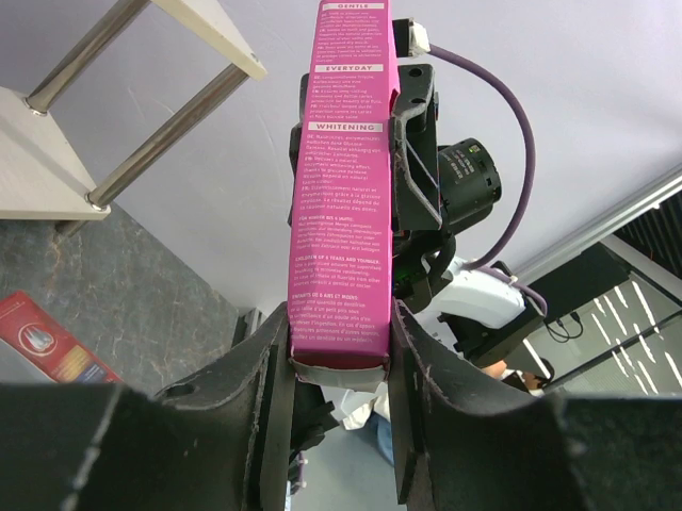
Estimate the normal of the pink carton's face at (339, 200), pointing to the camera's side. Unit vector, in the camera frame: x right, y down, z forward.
(-0.04, -0.39, -0.92)
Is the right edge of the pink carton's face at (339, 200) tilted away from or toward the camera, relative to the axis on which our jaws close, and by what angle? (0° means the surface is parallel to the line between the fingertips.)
1 deg toward
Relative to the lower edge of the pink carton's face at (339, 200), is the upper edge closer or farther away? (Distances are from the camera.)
farther away
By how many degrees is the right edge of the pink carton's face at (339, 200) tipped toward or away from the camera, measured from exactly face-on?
3 deg toward
